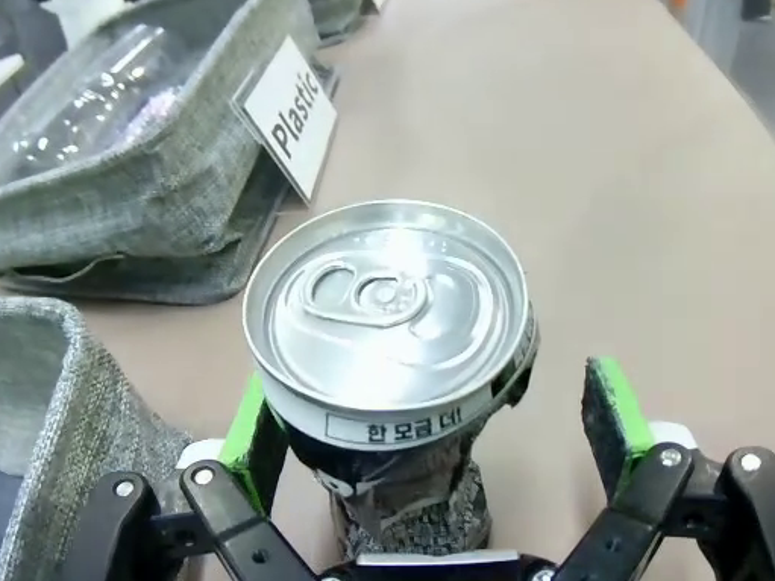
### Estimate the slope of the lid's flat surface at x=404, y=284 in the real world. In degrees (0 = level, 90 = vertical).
3 deg

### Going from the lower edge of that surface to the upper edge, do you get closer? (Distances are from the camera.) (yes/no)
No

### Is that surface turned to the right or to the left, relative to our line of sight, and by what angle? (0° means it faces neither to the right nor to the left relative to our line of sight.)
6 deg to the left

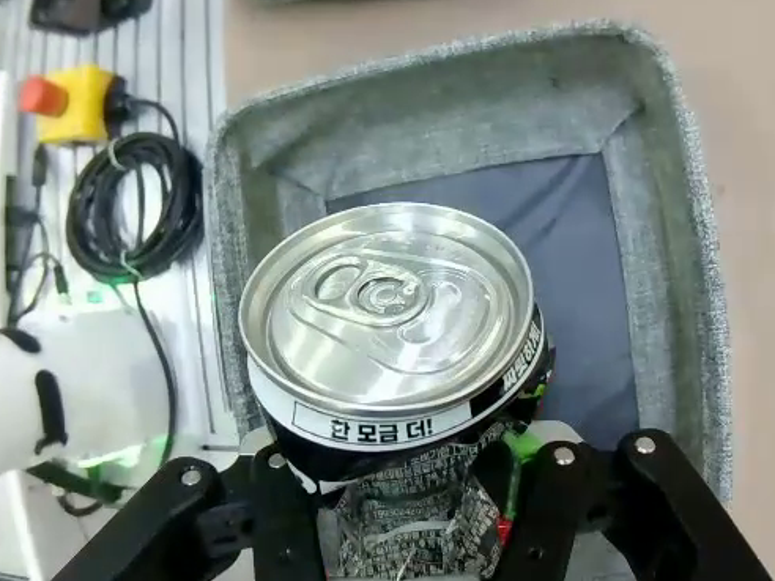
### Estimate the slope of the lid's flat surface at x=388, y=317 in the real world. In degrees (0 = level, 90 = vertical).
34 deg

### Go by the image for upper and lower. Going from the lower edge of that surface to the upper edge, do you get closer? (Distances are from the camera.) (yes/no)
No

